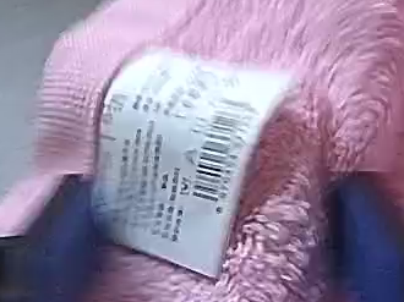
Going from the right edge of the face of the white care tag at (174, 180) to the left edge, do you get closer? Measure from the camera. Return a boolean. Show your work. Normal (right, down, forward): (-0.30, 0.08, -0.95)
Result: false
